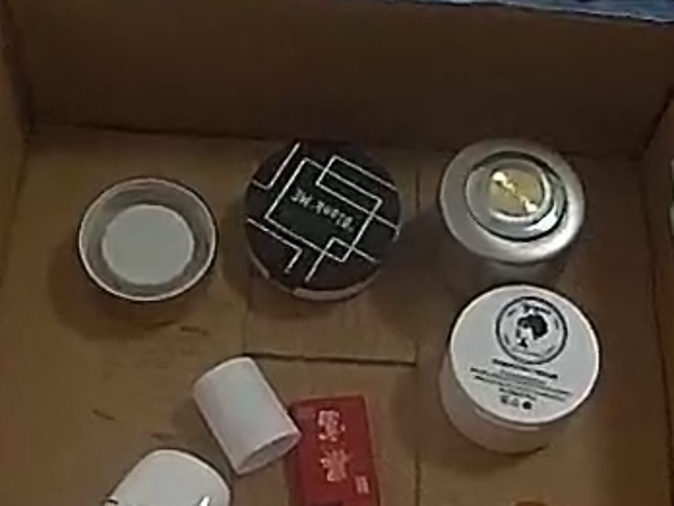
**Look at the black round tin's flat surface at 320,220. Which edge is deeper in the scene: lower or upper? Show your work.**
Normal (right, down, forward): (0.09, -0.37, -0.93)
Result: upper

